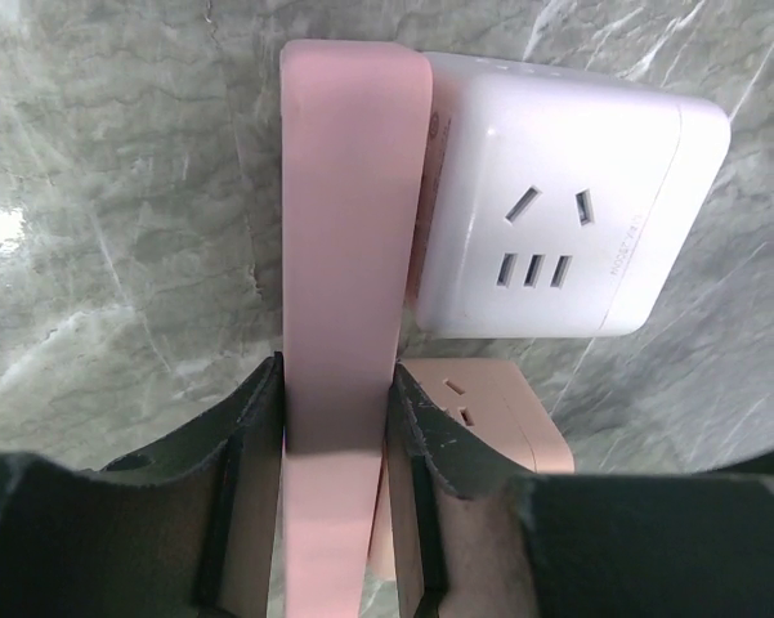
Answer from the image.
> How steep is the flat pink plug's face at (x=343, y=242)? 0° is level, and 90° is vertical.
17°
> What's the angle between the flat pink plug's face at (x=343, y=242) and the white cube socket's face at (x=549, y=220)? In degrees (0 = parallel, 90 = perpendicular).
3°
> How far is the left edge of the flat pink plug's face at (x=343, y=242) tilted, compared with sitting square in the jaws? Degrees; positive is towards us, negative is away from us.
7
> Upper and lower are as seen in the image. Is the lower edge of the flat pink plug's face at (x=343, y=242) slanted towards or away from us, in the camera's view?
Away from us
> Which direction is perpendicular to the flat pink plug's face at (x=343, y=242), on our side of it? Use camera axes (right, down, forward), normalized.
x=0.15, y=0.47, z=-0.87
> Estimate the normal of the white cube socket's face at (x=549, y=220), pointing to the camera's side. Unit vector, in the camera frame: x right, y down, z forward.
x=0.21, y=0.48, z=-0.85
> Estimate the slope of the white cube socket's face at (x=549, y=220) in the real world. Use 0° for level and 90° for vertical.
14°
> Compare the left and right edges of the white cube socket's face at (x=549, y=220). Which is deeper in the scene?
The right edge
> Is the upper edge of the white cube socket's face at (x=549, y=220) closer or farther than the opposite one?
Closer
